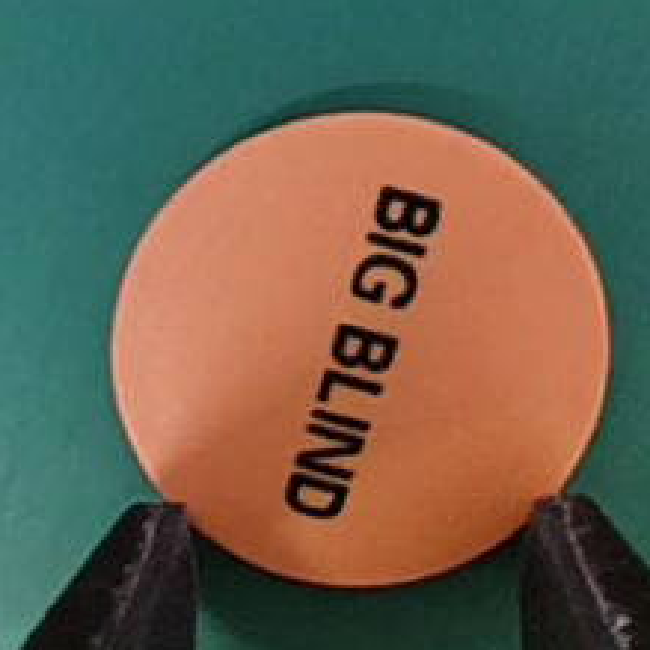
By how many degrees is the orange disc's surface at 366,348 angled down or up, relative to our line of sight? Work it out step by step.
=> Normal (right, down, forward): [-0.02, 0.21, -0.98]
Result: Down by 13 degrees.
